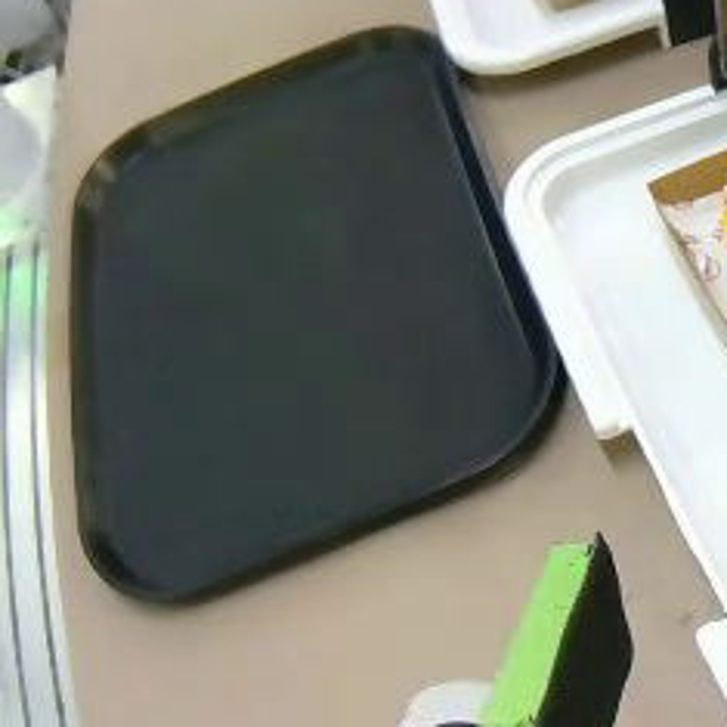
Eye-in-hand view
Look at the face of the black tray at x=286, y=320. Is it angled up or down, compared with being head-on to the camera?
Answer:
Up
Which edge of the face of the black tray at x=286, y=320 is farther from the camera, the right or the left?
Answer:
The left edge
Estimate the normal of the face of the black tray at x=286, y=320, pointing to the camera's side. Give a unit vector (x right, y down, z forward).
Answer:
x=-0.37, y=-0.57, z=-0.73
